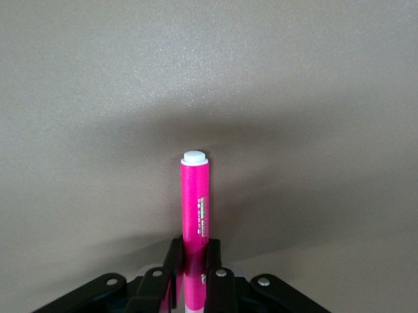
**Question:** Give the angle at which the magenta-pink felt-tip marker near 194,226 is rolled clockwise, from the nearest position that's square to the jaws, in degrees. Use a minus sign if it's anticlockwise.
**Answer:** 2

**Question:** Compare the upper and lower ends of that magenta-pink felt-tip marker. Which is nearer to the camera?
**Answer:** The upper end

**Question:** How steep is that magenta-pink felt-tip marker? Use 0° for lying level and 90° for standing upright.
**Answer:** 1 deg

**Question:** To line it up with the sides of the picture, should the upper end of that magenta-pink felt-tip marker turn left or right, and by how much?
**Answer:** 0 deg

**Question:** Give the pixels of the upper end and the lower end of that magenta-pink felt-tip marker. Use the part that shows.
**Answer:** 194,150 and 194,312

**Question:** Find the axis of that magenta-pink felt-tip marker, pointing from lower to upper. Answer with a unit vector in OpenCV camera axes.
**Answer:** x=0.02, y=-0.97, z=-0.26

